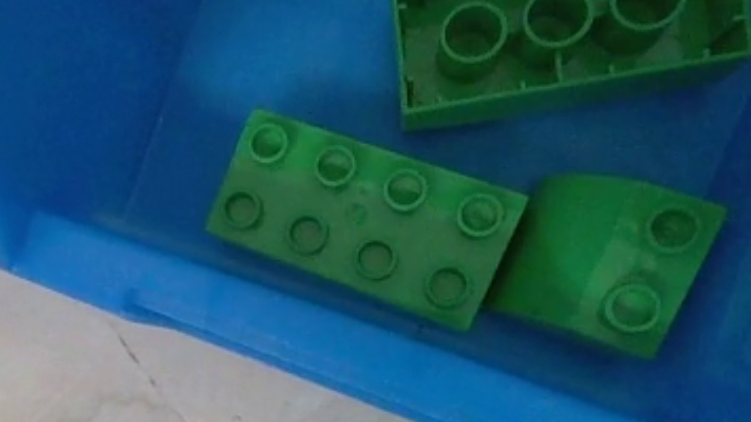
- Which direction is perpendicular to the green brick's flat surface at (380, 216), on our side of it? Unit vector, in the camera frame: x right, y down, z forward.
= [0.00, -0.22, -0.98]
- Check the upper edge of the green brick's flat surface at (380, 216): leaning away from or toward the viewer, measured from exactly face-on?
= Away from the viewer
